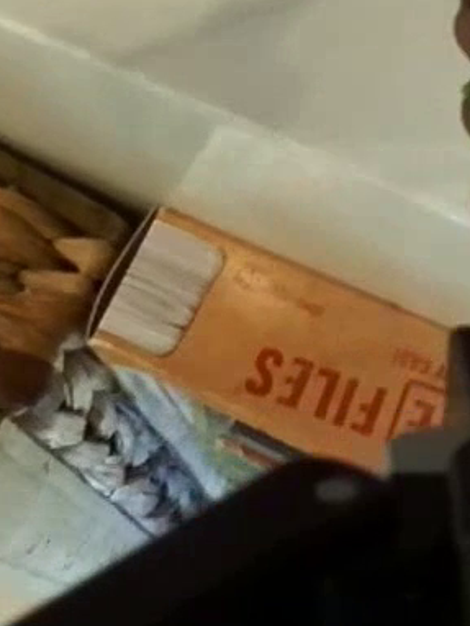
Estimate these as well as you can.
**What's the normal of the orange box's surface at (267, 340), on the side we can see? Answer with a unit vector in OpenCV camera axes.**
x=-0.12, y=-0.32, z=-0.94

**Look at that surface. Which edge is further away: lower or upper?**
Upper

